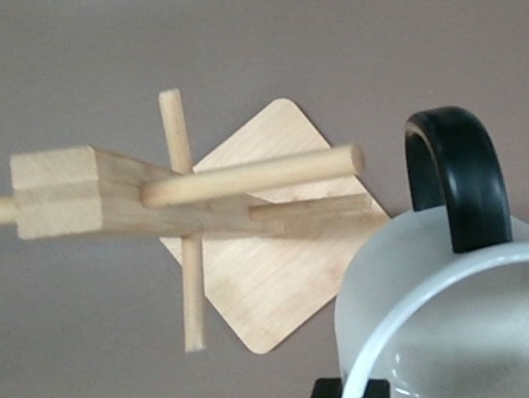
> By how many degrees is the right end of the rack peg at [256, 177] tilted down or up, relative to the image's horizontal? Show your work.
Ends: right [364, 158]; left [140, 197]
Result: up by 10 degrees
